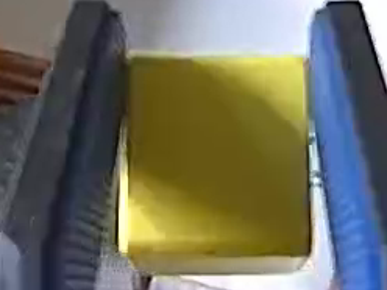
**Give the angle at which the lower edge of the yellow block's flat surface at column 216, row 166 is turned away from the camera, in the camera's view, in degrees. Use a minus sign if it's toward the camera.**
-3

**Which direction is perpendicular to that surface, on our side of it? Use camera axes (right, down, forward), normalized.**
[-0.01, -0.07, -1.00]

